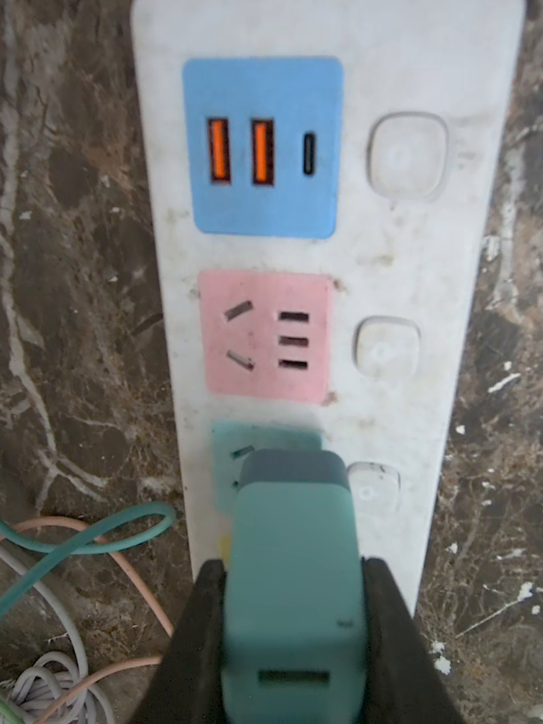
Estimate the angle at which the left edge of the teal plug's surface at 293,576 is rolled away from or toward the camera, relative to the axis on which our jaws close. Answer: toward by 1°
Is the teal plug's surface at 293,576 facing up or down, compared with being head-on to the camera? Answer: up
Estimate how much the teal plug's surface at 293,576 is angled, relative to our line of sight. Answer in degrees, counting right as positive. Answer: 1
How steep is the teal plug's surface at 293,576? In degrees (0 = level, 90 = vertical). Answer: 88°
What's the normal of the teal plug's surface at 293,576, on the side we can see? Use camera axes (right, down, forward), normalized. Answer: [-0.01, -0.87, -0.50]
